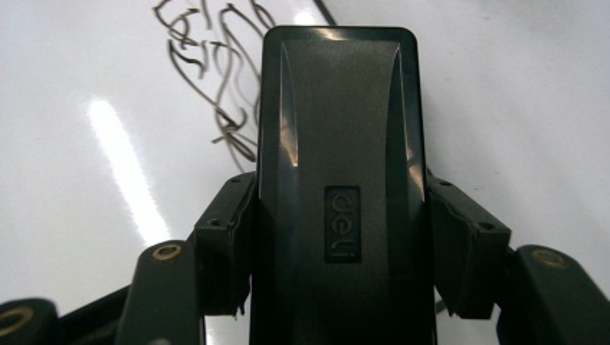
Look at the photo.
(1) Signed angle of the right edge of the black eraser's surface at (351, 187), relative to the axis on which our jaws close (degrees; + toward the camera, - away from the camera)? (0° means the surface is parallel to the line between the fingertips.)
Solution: 2
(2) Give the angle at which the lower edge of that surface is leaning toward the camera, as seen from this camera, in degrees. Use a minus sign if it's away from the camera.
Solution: 8
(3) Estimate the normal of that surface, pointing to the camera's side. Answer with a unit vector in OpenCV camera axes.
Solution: x=-0.03, y=-0.19, z=-0.98
